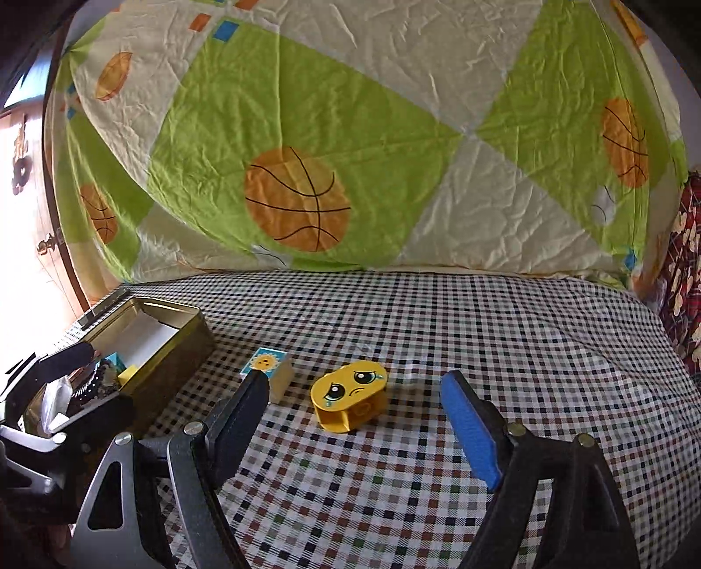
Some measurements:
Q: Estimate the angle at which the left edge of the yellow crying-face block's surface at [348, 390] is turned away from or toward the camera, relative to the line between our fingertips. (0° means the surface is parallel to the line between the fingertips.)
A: away by 5°
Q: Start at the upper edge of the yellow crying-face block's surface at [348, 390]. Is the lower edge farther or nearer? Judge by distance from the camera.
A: nearer
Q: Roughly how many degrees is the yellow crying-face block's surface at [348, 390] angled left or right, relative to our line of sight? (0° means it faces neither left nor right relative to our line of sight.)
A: left by 7°
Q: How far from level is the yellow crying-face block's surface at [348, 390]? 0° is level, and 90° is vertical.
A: 1°
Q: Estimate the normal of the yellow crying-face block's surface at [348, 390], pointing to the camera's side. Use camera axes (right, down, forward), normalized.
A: (-0.09, -0.89, -0.46)
